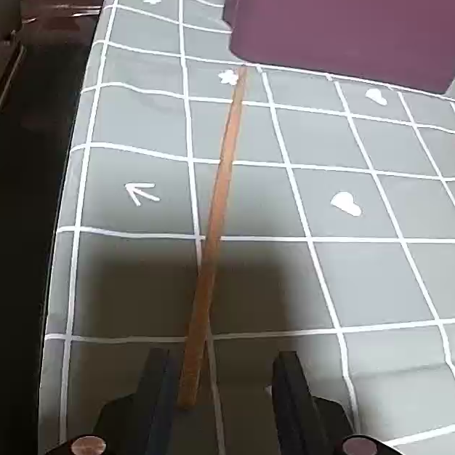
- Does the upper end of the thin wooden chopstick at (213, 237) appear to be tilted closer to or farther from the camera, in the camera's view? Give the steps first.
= Ends: upper (242, 65); lower (185, 408)
Axis, lower to upper (right, down, forward): [0.11, -0.76, 0.64]
Result: Farther from the camera.
